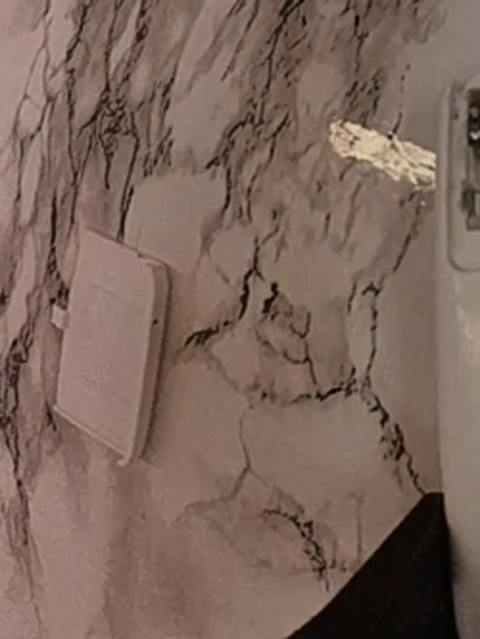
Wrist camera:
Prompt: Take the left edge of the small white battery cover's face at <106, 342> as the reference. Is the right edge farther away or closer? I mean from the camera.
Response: Closer.

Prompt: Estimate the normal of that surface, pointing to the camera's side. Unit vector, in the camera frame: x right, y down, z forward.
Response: (-0.56, 0.07, -0.82)

